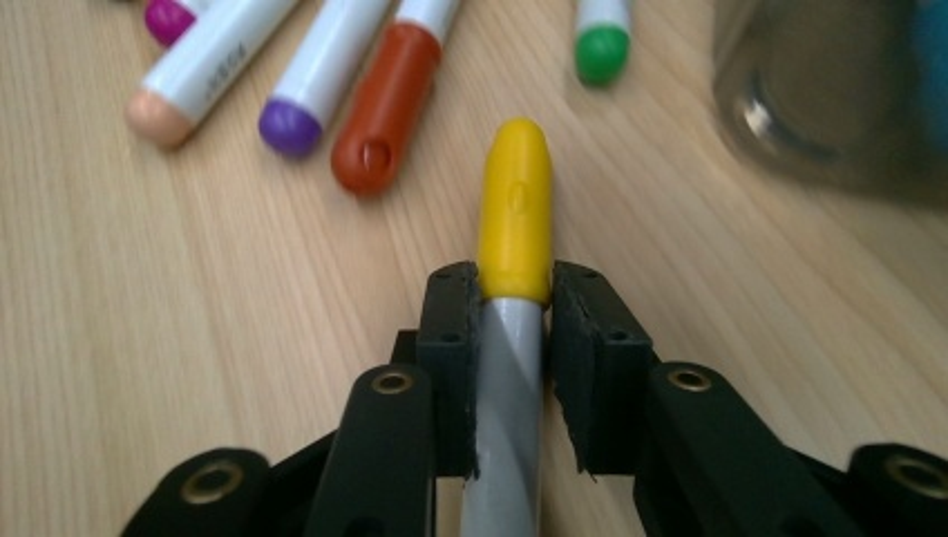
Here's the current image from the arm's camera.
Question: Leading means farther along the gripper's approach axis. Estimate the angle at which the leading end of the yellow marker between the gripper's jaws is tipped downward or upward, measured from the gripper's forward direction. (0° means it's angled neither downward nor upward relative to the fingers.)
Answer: 52° up.

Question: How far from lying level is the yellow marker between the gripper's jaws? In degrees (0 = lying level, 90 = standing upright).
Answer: 0°.

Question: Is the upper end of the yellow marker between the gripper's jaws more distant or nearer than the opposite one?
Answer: More distant.

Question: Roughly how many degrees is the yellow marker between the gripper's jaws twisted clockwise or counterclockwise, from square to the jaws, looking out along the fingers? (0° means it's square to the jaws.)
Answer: 2° CW.

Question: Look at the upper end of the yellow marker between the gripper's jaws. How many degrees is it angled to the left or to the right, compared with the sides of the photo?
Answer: 0°.

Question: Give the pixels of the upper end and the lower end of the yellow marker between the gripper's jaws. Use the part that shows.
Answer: (515, 119) and (515, 305)

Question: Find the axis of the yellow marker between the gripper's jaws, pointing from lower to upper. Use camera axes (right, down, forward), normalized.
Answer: [0.03, -0.94, 0.35]

